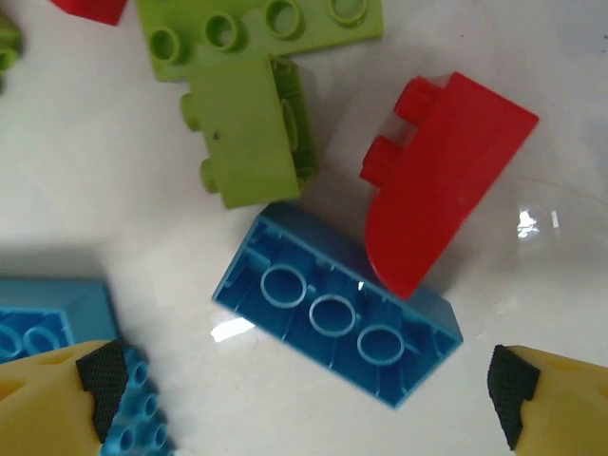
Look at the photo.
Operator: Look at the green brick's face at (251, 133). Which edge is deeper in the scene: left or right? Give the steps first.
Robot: Normal (right, down, forward): (-0.17, 0.32, -0.93)
Result: Left
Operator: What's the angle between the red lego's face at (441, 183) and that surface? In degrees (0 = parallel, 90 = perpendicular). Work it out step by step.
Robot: Normal (right, down, forward): (-0.18, 0.29, -0.94)
Other normal: (-0.17, 0.32, -0.93)
Result: 1 degree
